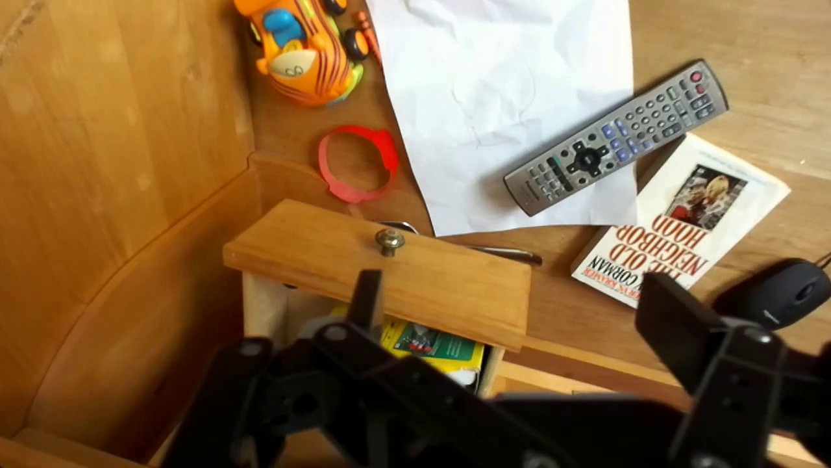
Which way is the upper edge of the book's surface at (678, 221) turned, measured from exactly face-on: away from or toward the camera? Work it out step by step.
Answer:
Normal (right, down, forward): (-0.23, 0.51, -0.83)
Result: toward
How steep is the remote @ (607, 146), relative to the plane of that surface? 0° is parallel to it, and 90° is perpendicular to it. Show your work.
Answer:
Ends: right (717, 80); left (514, 201)
Axis, left to right (right, down, forward): (0.77, -0.48, -0.43)
Other normal: (-0.23, 0.51, -0.83)
Result: 4 degrees
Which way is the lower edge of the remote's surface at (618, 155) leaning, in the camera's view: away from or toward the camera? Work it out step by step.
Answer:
Normal (right, down, forward): (-0.21, 0.45, -0.87)
Result: away
